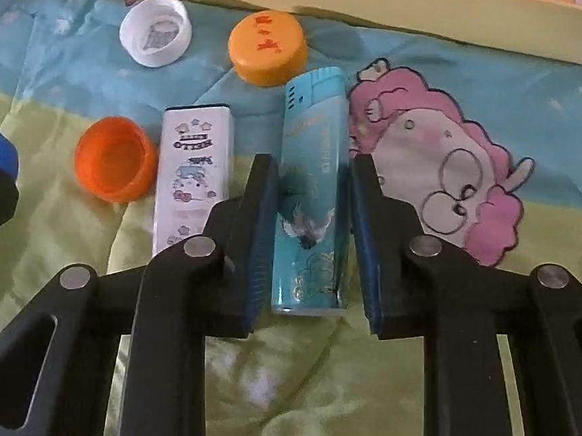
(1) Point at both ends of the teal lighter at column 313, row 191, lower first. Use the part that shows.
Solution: column 307, row 316 and column 319, row 66
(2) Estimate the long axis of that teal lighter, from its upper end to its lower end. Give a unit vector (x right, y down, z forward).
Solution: [-0.07, 0.97, -0.21]
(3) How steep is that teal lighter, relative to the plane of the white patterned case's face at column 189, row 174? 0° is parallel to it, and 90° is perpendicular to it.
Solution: 2°.
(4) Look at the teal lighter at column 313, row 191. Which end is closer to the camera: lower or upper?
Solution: Lower.
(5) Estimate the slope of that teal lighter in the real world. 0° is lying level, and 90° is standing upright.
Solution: 2°.
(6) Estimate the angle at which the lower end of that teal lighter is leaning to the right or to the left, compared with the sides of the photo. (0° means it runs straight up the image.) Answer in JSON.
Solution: {"direction": "left", "degrees": 3}
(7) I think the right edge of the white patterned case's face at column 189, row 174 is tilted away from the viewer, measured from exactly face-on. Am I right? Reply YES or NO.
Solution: NO
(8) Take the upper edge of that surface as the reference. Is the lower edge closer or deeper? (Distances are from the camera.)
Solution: Closer.
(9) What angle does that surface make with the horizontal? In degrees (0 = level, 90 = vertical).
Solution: 2°.
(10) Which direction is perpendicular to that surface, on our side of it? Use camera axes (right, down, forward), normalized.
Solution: [-0.11, -0.26, -0.96]
